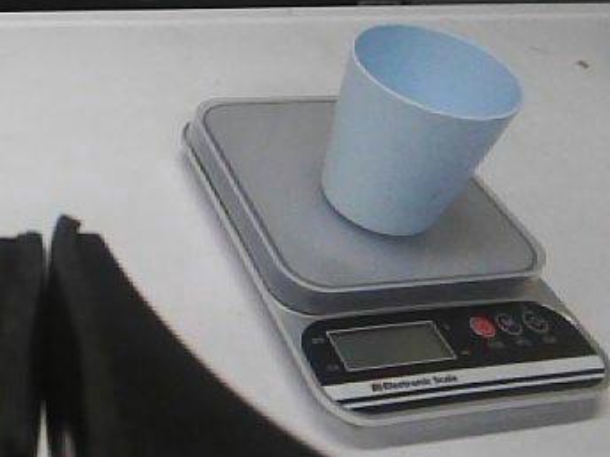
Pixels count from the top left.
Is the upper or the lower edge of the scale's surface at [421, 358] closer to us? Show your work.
Normal (right, down, forward): (0.33, -0.65, -0.69)
Result: lower
